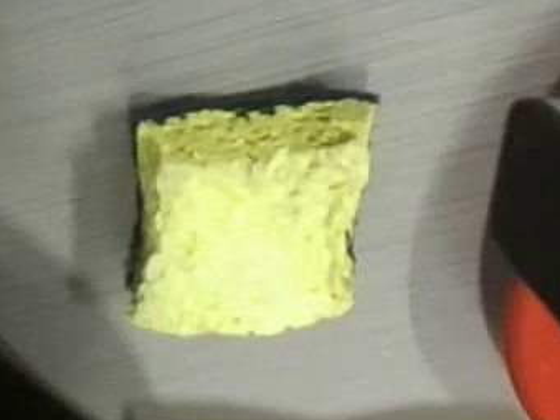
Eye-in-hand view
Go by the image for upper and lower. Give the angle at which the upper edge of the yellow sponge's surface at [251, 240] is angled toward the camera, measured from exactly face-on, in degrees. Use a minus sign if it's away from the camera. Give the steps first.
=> Normal (right, down, forward): [0.26, 0.65, -0.71]
Result: 44
